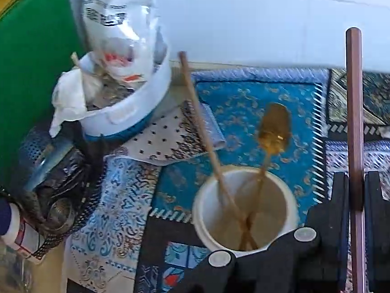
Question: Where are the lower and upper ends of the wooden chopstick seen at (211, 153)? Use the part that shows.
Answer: (255, 249) and (180, 51)

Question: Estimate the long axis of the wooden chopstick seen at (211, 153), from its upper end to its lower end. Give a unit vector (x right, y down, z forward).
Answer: x=0.35, y=0.92, z=0.18

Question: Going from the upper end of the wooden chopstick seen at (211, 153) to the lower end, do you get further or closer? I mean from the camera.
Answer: Further

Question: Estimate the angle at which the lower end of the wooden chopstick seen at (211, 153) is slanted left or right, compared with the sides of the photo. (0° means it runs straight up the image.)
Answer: Right by 21°

